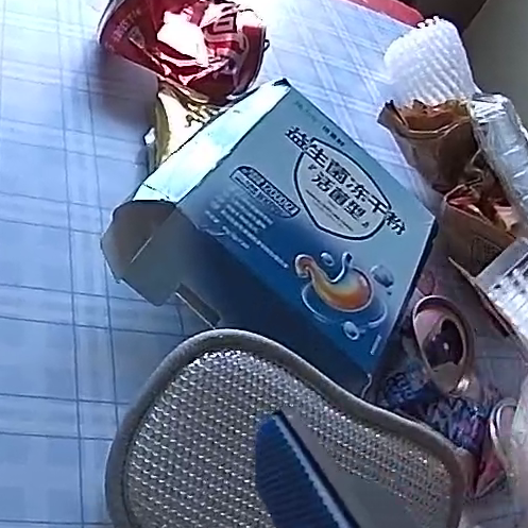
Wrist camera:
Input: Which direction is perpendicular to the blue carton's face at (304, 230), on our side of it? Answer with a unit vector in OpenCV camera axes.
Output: (0.50, -0.51, -0.70)
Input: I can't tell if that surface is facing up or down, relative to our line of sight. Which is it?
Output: Up.
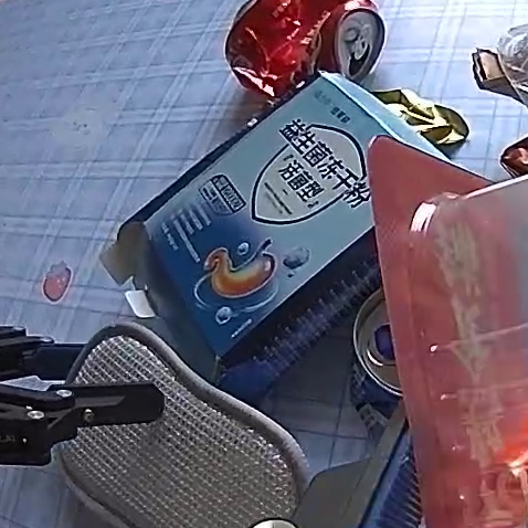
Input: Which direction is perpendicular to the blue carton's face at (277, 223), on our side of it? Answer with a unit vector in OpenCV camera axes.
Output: (-0.40, -0.52, -0.76)
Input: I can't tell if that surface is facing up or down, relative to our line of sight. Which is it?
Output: Up.
